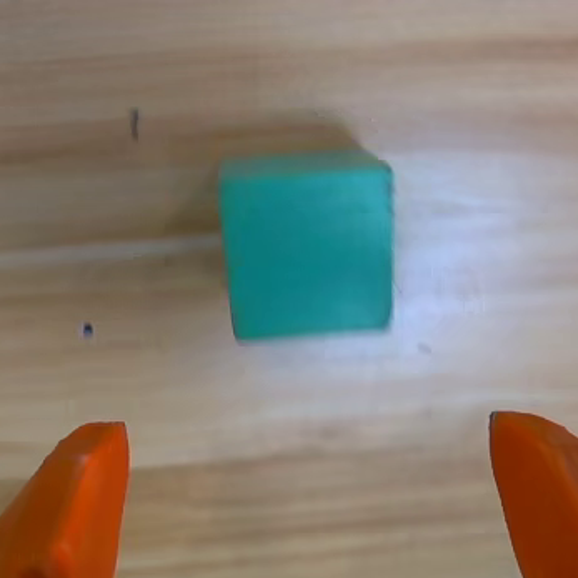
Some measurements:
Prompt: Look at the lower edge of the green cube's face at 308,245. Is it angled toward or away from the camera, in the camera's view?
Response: Away from the camera

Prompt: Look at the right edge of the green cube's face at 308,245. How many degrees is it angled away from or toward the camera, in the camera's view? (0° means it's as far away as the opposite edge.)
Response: Away from the camera by 4°

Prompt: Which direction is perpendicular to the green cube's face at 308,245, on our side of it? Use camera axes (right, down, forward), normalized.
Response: (0.04, 0.27, -0.96)

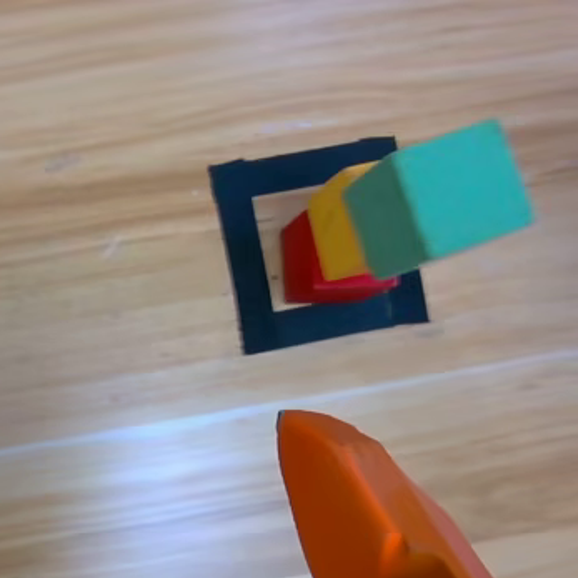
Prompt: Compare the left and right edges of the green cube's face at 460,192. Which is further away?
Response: The right edge

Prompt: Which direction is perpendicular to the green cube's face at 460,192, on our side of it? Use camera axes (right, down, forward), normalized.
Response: (0.31, -0.15, -0.94)

